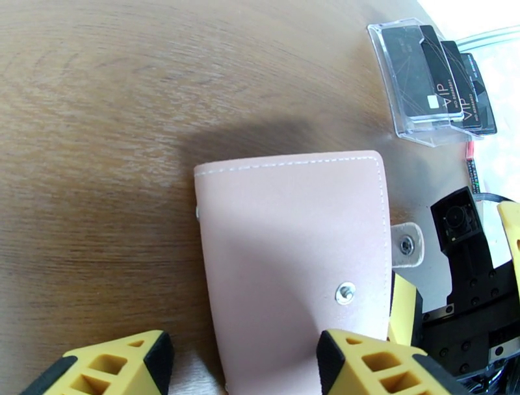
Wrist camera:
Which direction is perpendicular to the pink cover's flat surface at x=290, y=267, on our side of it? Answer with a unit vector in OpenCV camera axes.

(0.18, -0.03, -0.98)

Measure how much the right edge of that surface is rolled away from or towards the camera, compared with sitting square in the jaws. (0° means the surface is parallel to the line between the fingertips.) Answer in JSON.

{"direction": "away", "degrees": 8}

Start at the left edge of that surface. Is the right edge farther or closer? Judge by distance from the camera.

Farther

